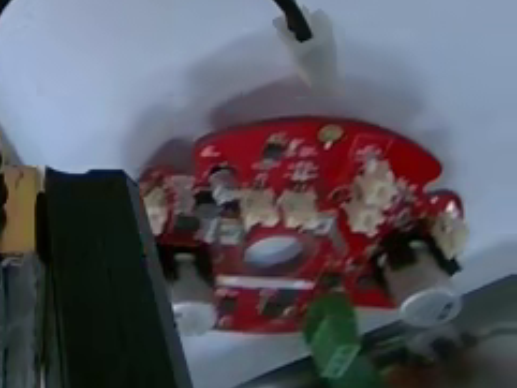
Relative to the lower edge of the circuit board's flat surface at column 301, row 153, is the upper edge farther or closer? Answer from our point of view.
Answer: closer
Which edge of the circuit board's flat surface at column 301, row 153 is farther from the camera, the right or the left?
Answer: the right edge
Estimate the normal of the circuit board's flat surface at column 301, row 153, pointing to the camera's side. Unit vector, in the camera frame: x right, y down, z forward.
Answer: (0.21, 0.78, -0.59)
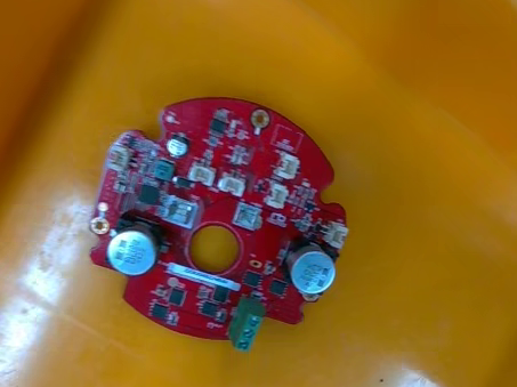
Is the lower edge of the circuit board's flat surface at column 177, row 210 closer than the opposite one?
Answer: no
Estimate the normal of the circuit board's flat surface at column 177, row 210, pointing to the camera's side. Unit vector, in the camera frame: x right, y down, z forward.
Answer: (0.08, 0.15, -0.99)
